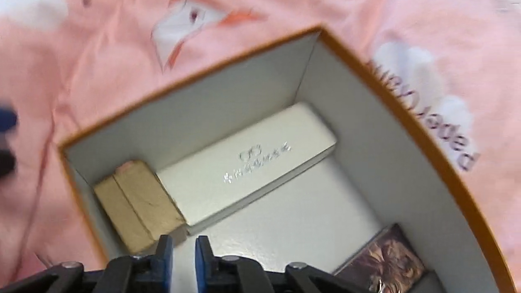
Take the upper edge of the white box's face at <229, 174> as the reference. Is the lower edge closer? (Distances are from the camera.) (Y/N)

Y

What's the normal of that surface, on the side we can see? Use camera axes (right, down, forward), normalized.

(0.10, -0.47, -0.87)

